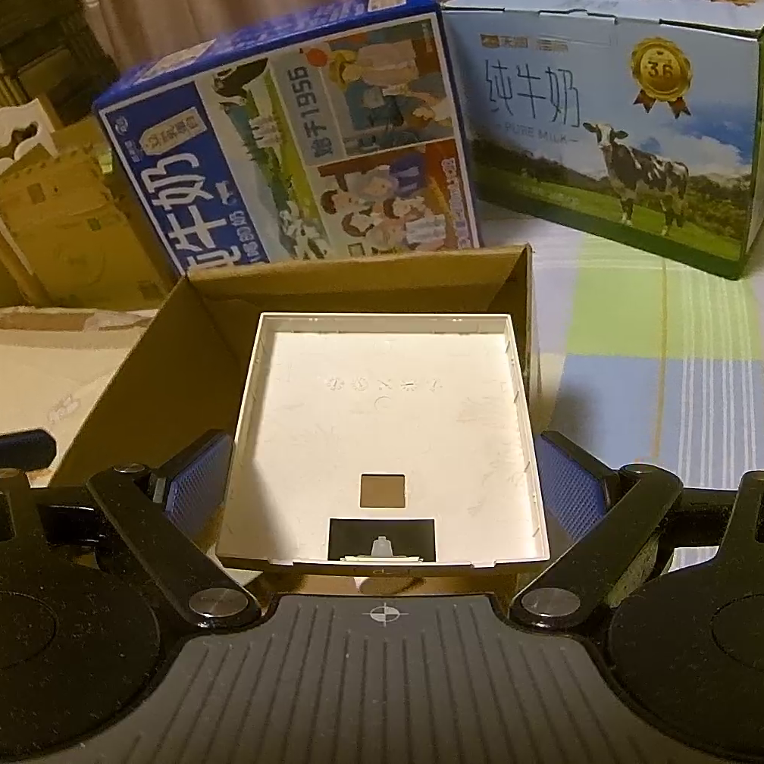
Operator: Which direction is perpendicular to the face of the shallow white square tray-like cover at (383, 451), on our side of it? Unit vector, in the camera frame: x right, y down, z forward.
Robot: x=-0.01, y=-0.64, z=-0.77
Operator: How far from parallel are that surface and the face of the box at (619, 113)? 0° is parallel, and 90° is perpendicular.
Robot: 82 degrees
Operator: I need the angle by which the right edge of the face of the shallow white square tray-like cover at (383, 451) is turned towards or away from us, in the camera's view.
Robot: 1 degree towards us
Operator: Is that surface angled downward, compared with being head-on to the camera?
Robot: nope
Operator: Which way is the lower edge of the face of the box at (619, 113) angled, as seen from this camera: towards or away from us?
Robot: away from us
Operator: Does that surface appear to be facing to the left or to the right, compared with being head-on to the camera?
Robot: to the left
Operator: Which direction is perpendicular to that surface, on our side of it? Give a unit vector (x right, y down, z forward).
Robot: x=-0.69, y=0.64, z=-0.35
